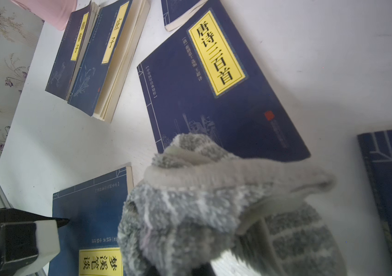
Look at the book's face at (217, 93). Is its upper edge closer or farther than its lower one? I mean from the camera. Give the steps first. Normal (right, down, forward): (-0.39, -0.16, -0.91)
Result: Farther.
